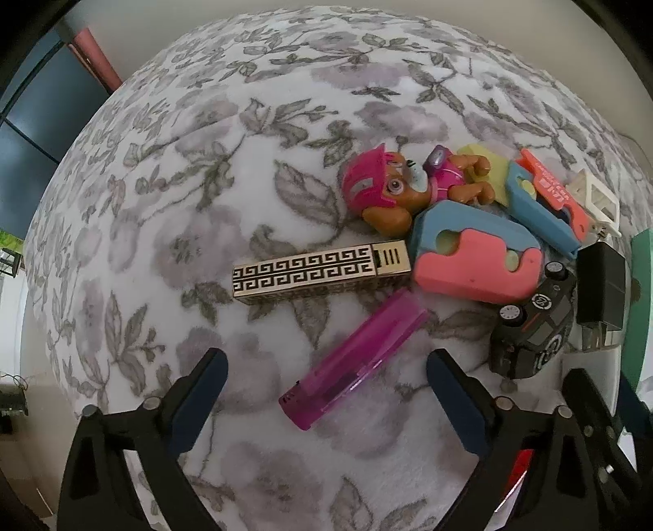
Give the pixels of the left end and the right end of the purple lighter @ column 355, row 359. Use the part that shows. column 288, row 417 and column 417, row 296
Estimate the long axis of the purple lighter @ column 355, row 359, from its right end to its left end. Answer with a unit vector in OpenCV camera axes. [-0.72, 0.68, -0.14]
